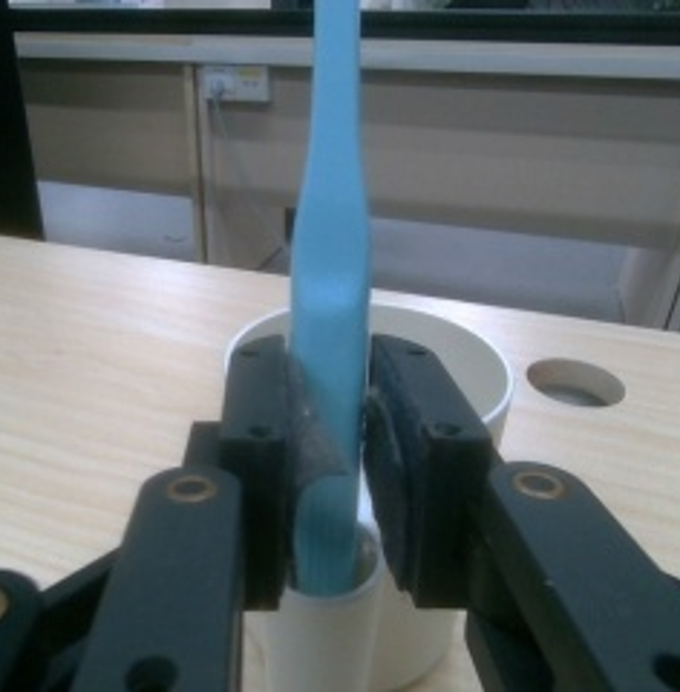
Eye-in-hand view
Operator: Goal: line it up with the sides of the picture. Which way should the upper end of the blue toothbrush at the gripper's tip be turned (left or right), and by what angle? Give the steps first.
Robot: Ends: upper x=337, y=1; lower x=327, y=596
Result: turn it 1° left
